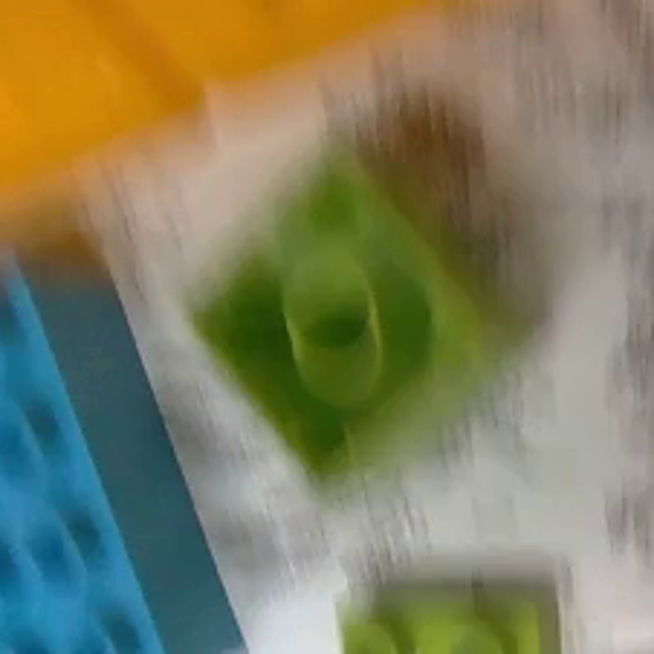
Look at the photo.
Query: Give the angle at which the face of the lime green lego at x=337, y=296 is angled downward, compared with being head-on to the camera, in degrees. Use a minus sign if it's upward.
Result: 0
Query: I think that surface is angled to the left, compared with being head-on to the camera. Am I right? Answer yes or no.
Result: yes
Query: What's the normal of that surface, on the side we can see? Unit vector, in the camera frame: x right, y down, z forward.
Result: x=-0.51, y=0.02, z=-0.86
